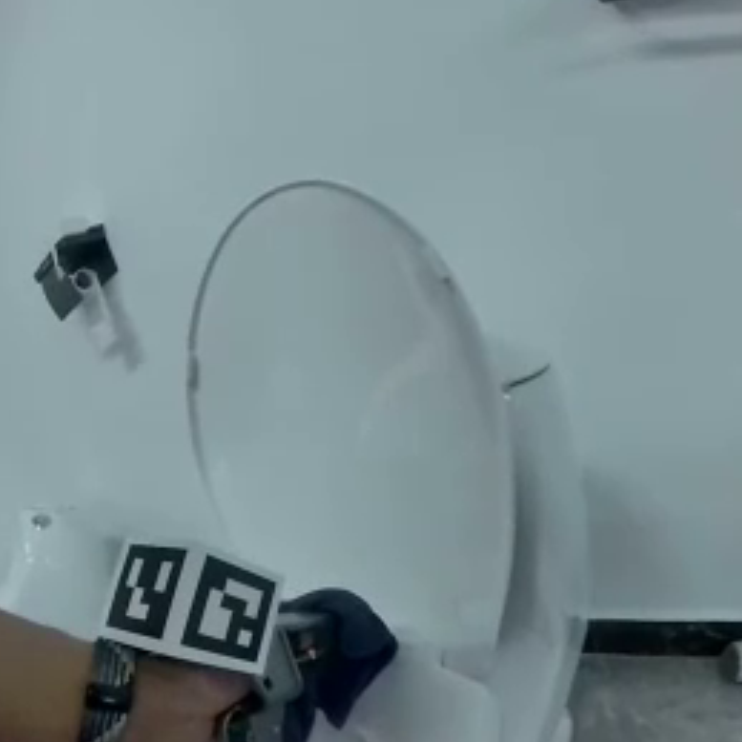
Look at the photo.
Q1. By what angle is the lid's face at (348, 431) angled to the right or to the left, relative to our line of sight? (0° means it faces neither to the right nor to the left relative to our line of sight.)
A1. Left by 34°

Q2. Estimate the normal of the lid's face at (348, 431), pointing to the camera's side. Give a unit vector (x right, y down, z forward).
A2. [-0.52, 0.02, -0.86]

